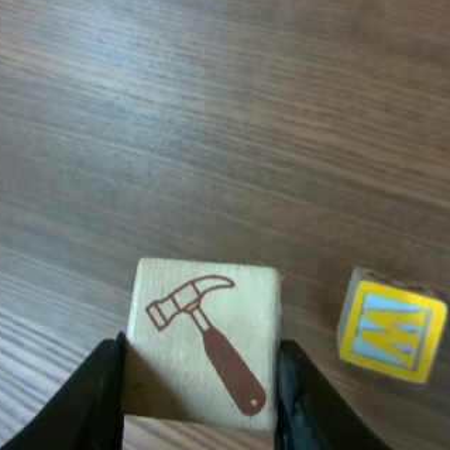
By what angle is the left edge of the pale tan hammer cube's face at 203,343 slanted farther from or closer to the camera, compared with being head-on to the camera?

Farther by 4 deg

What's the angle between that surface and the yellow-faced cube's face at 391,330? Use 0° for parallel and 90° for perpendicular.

27 deg

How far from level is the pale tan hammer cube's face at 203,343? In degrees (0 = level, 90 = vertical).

25 deg

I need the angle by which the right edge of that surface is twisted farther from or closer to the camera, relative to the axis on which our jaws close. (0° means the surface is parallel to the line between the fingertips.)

Closer by 5 deg

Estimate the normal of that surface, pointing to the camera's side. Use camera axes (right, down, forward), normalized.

(-0.03, -0.33, -0.94)

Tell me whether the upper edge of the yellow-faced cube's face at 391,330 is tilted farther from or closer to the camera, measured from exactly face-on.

Closer

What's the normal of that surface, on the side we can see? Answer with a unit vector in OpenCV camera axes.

(-0.21, 0.10, -0.97)

